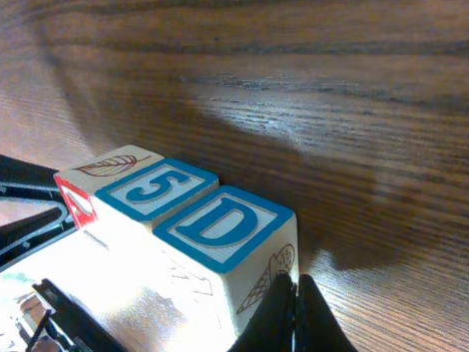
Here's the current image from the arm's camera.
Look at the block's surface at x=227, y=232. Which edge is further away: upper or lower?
Upper

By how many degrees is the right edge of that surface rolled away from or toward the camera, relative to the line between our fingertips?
2 deg toward

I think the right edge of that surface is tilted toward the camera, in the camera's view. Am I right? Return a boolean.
True

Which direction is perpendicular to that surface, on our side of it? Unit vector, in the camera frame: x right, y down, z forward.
[-0.12, -0.87, -0.48]

